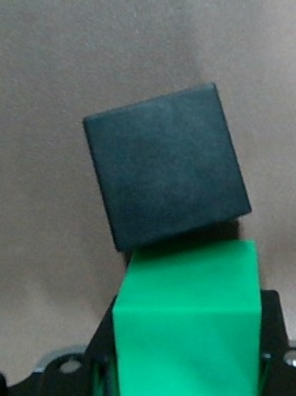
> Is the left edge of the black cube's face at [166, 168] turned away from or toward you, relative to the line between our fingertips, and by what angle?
Toward me by 6 degrees
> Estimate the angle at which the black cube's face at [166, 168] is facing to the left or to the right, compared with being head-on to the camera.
0 degrees
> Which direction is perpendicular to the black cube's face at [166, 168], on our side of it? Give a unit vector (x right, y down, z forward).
x=-0.04, y=0.05, z=-1.00
